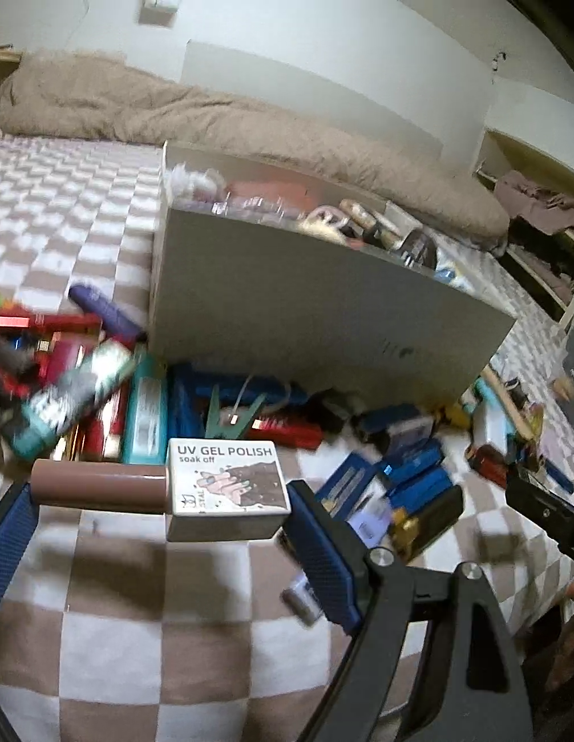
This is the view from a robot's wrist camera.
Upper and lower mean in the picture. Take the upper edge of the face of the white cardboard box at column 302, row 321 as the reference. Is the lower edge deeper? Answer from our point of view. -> Yes.
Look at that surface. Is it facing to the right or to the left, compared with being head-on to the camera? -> Right.
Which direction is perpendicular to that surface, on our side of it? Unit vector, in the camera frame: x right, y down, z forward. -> (0.23, 0.70, -0.68)
